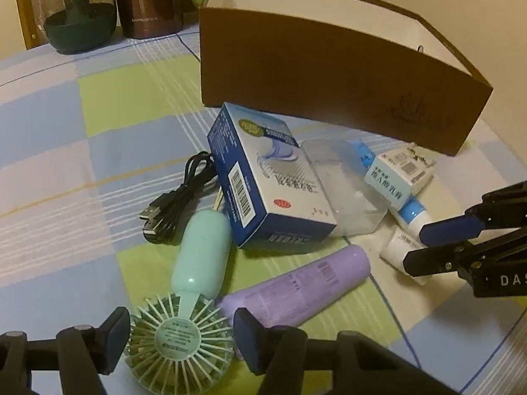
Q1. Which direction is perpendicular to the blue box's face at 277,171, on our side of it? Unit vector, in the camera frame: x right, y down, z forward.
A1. [0.50, -0.63, -0.59]

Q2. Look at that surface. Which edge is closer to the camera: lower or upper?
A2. The lower edge

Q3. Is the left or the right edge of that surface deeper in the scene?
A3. The right edge

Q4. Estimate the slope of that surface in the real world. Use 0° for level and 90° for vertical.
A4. 21°

